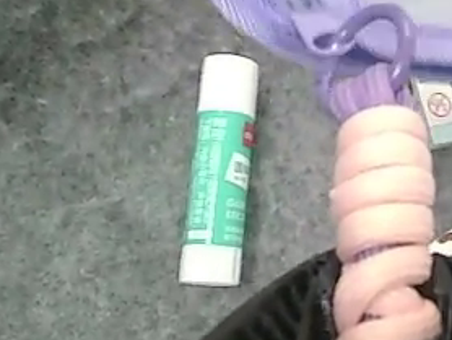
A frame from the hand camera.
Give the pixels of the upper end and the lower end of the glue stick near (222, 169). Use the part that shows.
(235, 54) and (209, 285)
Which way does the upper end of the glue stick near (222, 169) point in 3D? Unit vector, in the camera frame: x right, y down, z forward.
[0.10, -0.97, 0.20]
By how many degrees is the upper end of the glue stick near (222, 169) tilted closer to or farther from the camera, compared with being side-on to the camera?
farther by 12 deg
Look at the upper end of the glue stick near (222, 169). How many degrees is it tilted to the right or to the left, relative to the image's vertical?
right by 6 deg
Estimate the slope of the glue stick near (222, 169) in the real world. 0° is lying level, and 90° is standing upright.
0 deg
